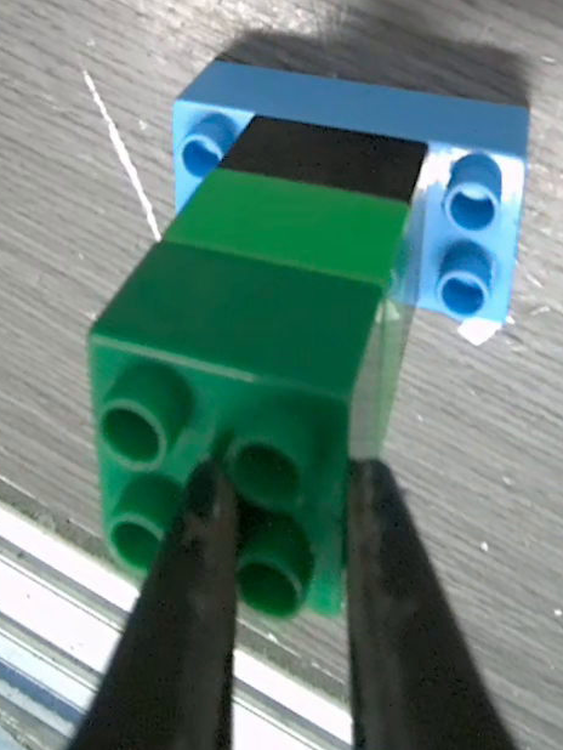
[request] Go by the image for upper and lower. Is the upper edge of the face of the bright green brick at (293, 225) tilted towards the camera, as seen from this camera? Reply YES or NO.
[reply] NO
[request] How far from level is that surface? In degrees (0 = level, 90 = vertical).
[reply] 88 degrees
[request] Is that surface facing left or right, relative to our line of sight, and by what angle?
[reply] 0 degrees
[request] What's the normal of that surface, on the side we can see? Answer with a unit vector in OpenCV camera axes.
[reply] [-0.01, -0.72, -0.70]
